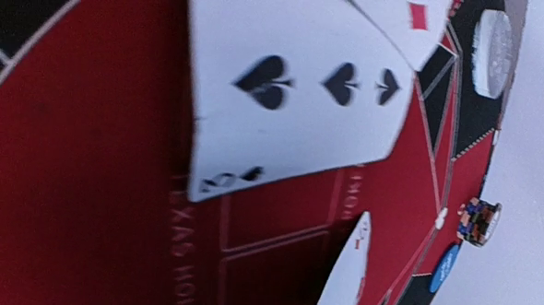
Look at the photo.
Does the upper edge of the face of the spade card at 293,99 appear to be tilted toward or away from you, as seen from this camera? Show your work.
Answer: Normal (right, down, forward): (0.59, 0.33, -0.73)
Result: Toward.
